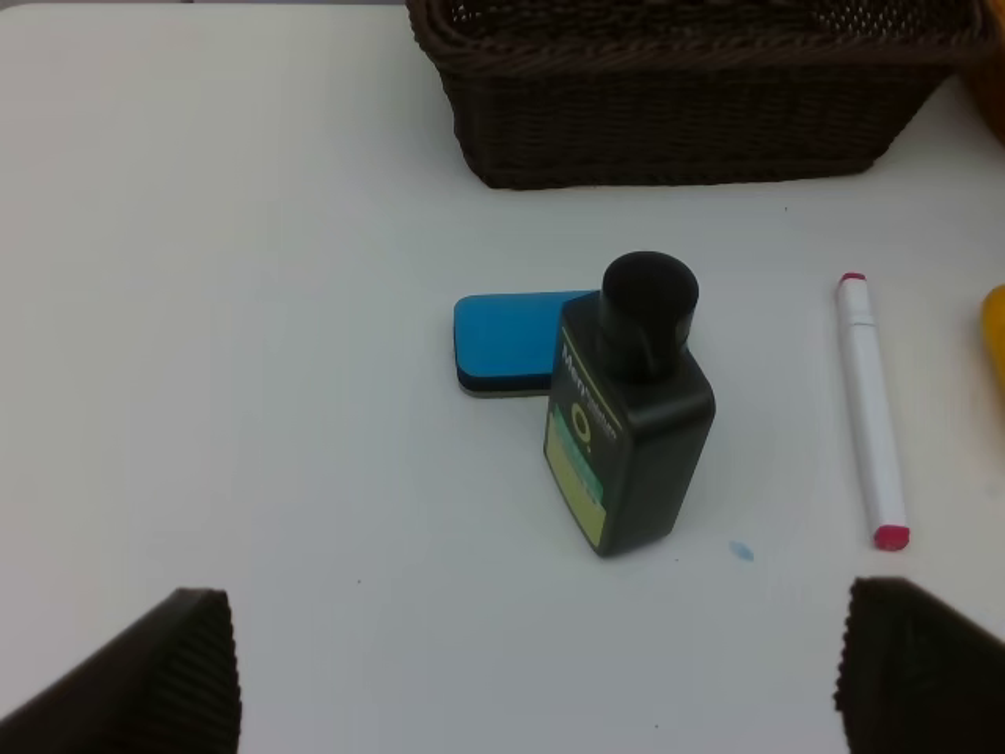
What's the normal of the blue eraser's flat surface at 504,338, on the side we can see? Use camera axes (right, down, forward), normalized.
x=0.06, y=-0.53, z=-0.84
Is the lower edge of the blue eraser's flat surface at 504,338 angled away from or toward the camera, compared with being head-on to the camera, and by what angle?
toward the camera by 35 deg
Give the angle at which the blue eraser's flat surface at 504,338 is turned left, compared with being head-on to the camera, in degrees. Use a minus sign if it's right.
-4
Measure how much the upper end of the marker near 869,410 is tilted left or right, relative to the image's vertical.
left by 9 deg
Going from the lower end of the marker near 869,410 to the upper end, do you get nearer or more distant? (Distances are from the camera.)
more distant
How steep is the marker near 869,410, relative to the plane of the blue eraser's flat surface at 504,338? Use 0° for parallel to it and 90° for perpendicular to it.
5 deg
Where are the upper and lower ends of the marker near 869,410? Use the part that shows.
848,272 and 891,550
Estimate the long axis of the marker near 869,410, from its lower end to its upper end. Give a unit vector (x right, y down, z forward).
x=0.10, y=-0.79, z=0.60
